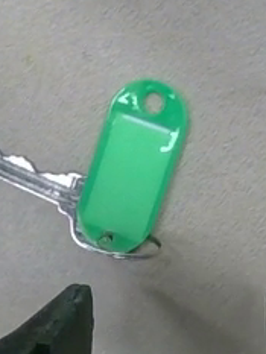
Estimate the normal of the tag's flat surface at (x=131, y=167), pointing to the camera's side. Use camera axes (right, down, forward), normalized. [-0.23, 0.01, -0.97]
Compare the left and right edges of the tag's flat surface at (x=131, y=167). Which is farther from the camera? The left edge.
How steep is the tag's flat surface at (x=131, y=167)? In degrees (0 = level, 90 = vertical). 3 degrees.
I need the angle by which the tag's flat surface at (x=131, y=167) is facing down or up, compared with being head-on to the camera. 0 degrees.
